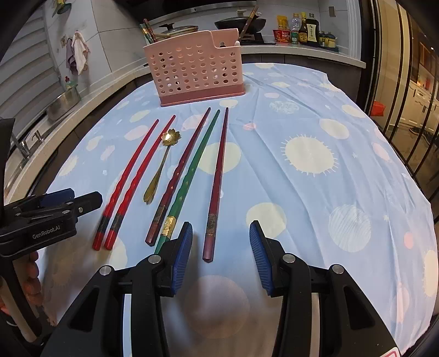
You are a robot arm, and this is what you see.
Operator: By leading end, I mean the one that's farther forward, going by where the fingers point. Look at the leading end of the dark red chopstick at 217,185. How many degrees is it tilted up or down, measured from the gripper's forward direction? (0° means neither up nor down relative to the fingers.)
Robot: up by 36 degrees
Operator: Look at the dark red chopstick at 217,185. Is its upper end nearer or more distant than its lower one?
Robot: more distant
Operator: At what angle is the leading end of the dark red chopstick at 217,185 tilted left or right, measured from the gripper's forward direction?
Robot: right by 6 degrees
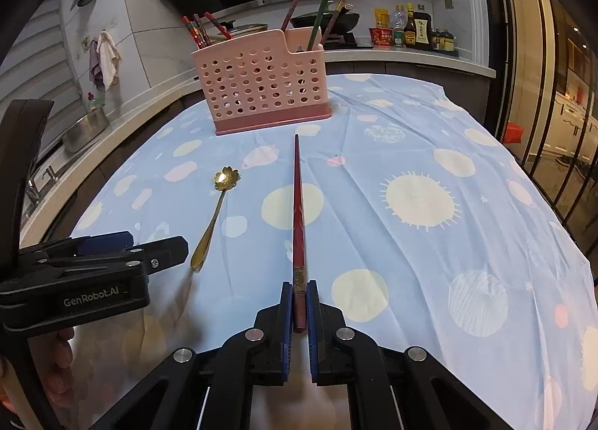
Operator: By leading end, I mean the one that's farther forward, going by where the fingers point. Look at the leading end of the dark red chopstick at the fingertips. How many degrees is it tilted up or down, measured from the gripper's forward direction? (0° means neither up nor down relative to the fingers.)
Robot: up by 31 degrees
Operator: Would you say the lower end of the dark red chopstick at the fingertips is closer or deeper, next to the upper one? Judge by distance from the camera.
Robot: closer
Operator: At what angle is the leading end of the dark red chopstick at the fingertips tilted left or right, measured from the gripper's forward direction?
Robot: left by 2 degrees
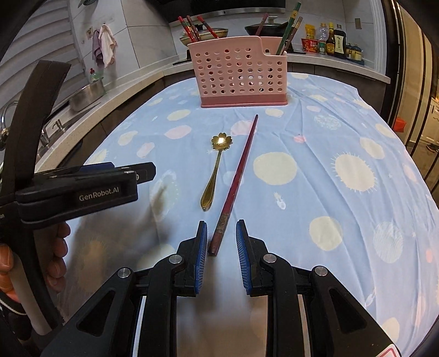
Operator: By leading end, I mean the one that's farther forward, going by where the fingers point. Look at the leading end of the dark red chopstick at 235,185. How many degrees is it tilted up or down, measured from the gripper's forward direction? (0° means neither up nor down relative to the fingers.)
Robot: up by 35 degrees
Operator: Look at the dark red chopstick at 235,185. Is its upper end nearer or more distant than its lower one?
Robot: more distant
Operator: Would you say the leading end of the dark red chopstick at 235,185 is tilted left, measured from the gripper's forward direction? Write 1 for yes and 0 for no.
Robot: 0
